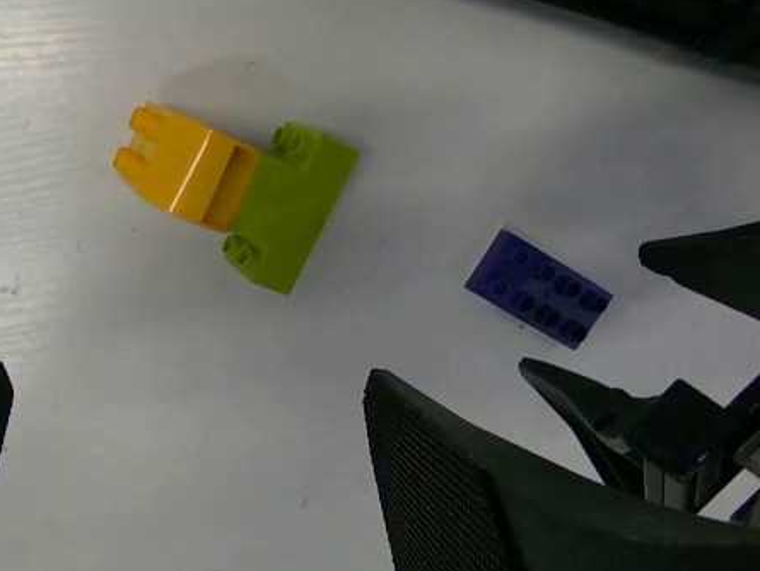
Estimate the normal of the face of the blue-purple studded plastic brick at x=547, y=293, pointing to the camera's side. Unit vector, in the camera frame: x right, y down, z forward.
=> [0.31, 0.25, -0.92]
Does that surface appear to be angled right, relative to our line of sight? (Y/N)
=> Y
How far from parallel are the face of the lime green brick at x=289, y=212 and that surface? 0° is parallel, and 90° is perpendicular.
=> 23 degrees
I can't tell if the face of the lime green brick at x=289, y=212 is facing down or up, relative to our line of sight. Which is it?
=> down
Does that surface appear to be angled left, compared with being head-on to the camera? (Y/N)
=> N
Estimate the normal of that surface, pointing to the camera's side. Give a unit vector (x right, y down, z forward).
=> [0.61, 0.39, -0.69]
